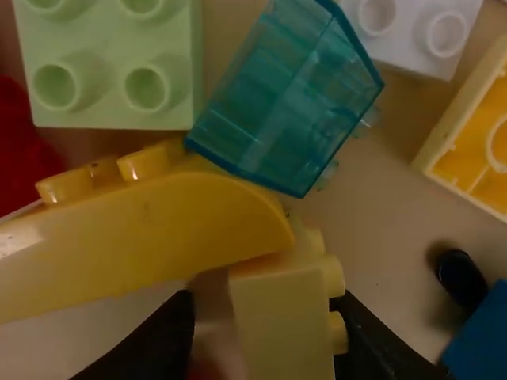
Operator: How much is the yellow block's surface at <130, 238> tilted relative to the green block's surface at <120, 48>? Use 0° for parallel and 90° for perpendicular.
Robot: 2 degrees
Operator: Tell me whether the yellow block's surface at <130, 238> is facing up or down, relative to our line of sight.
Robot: down
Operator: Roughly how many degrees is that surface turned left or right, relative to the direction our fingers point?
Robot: right by 3 degrees
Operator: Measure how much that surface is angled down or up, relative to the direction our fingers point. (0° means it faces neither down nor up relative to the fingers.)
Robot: up by 11 degrees
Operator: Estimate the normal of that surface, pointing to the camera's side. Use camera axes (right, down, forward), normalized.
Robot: [0.03, 0.25, -0.97]
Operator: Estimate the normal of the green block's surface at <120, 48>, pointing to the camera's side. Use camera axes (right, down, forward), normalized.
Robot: [0.04, 0.22, -0.98]
